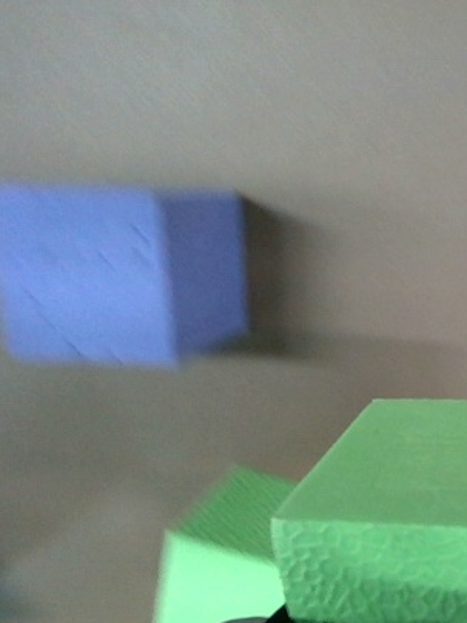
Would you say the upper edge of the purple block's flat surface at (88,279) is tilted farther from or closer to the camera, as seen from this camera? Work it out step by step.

Normal (right, down, forward): (-0.42, 0.21, -0.88)
Result: closer

